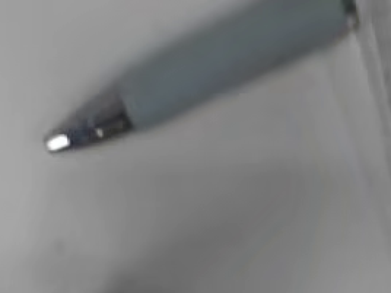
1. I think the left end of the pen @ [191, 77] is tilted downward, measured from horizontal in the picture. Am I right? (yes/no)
Yes
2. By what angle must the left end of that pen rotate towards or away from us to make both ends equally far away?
Turn it 2° away from us
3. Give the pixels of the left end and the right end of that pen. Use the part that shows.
[44, 141] and [355, 5]
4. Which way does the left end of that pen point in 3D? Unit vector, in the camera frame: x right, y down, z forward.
[-0.93, 0.36, 0.00]
